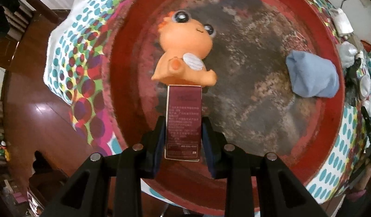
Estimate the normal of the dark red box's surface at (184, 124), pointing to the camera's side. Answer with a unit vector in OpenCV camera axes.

x=0.03, y=-0.04, z=-1.00

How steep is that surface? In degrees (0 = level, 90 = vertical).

2 degrees

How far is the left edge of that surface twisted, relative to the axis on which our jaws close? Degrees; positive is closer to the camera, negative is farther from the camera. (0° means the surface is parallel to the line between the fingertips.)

0

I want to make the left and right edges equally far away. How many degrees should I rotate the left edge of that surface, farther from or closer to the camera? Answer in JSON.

{"turn": "farther", "degrees": 1}

